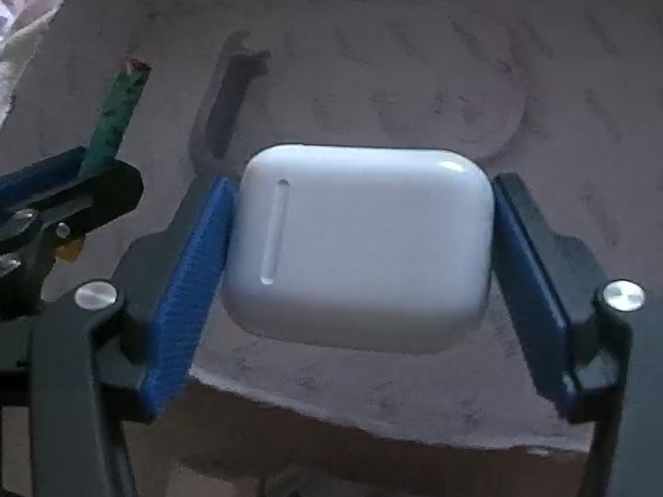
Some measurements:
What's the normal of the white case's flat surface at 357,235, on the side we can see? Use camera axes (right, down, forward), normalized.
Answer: [-0.23, -0.13, -0.96]
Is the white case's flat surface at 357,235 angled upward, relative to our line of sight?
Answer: Yes
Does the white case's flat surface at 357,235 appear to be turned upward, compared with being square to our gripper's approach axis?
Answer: Yes
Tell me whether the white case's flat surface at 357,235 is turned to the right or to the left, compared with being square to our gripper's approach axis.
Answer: To the left
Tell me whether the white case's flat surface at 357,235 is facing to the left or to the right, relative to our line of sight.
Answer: To the left
